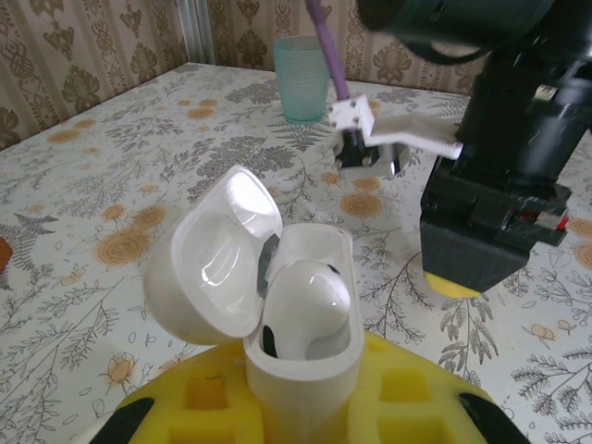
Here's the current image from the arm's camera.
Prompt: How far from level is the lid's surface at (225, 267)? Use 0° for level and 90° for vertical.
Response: 54 degrees

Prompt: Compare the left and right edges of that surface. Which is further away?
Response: the right edge

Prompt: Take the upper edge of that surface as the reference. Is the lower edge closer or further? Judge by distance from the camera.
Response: closer

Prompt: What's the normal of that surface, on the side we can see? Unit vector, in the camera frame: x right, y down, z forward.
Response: x=0.78, y=-0.55, z=-0.29

